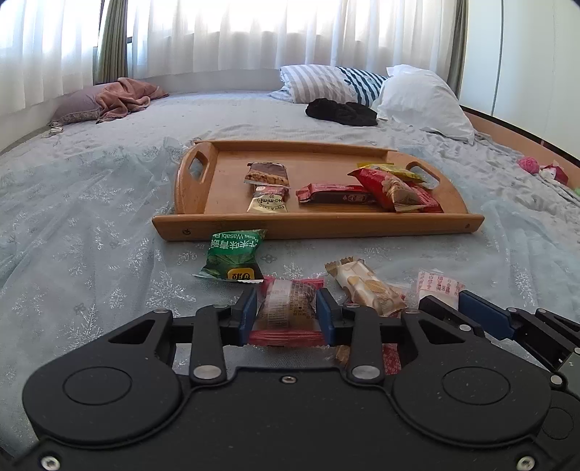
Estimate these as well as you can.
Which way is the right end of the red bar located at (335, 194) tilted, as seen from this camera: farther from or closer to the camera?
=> farther
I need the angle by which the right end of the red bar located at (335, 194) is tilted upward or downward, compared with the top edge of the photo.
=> down by 1 deg
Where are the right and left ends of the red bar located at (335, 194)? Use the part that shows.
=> (375, 195) and (295, 193)
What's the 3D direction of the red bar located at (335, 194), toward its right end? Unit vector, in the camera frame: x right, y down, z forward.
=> [1.00, 0.00, 0.08]
